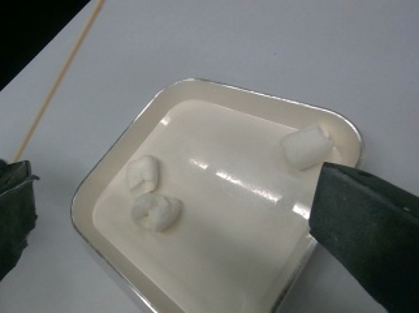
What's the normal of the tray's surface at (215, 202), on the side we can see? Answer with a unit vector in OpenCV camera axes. (-0.24, -0.52, -0.82)
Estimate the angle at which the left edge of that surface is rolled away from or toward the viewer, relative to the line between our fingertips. away from the viewer by 25°
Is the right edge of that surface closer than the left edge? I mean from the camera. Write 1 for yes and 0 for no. 1
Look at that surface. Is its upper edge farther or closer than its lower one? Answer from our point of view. farther
